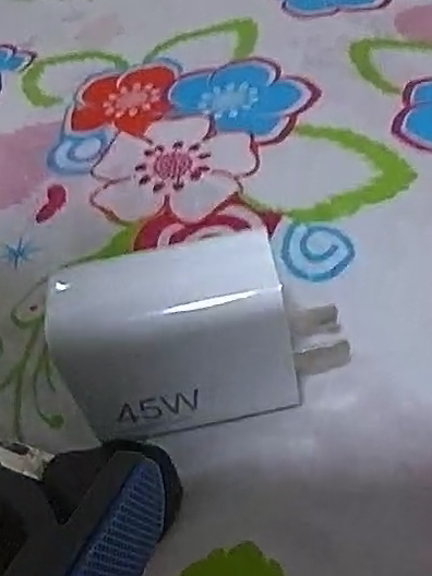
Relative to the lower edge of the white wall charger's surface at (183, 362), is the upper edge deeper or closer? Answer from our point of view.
closer
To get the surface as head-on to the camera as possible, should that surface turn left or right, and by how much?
turn it 8° left
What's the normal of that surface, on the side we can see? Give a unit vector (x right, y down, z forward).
(0.11, 0.69, -0.72)
